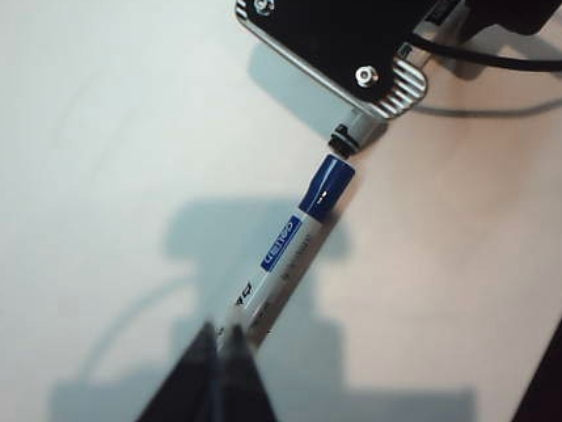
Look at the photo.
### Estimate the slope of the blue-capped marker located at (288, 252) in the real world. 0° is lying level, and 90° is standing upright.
3 degrees.

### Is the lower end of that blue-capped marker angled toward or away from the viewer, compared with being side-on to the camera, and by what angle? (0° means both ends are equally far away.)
6 degrees away.

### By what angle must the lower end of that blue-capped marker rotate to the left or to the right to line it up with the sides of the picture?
Turn it 29 degrees right.

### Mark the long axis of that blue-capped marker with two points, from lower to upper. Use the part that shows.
(231, 353) and (340, 160)

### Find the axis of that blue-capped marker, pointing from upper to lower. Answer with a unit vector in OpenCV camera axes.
[-0.50, 0.86, 0.05]

